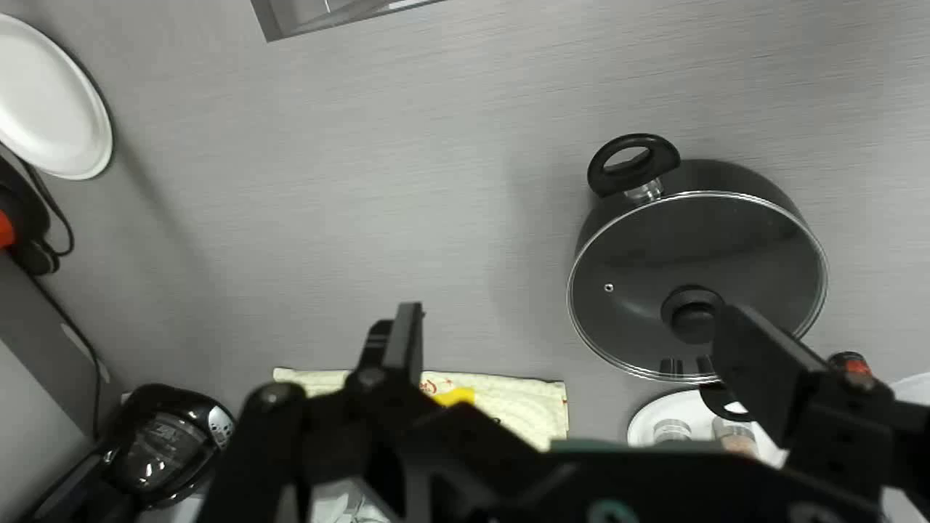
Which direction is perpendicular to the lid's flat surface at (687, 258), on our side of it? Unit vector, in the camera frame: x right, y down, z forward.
(-0.20, 0.63, -0.75)
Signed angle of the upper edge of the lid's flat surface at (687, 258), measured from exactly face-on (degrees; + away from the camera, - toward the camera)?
-39
